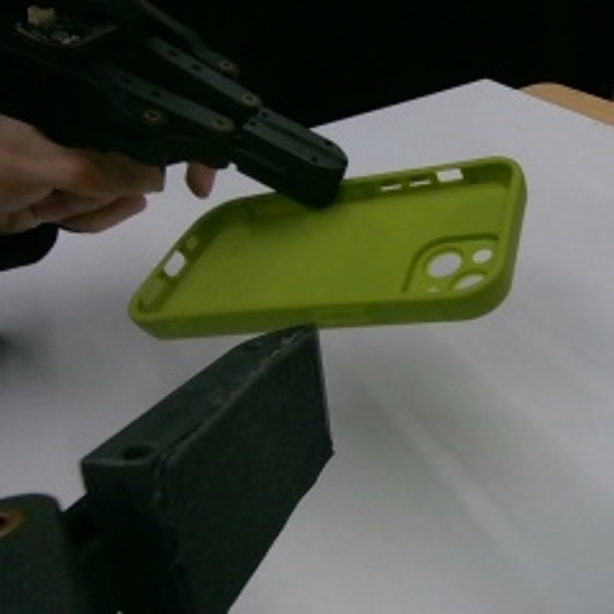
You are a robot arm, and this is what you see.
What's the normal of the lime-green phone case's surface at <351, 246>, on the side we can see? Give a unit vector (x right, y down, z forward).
x=-0.49, y=-0.65, z=-0.58
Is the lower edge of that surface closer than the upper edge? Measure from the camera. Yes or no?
Yes.
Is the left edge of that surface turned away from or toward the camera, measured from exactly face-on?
Away.
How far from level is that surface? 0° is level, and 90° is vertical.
15 degrees.
